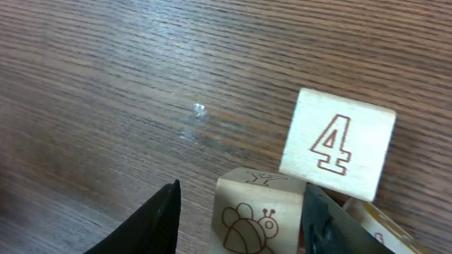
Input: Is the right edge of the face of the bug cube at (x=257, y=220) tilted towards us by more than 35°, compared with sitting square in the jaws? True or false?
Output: false
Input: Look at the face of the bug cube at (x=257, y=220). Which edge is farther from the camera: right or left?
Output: left
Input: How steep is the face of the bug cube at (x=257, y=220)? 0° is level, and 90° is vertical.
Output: 1°
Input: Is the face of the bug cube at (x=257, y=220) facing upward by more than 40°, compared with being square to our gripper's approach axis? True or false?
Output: false
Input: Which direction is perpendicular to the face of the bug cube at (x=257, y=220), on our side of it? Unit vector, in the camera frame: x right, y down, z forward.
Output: [-0.30, 0.04, -0.95]
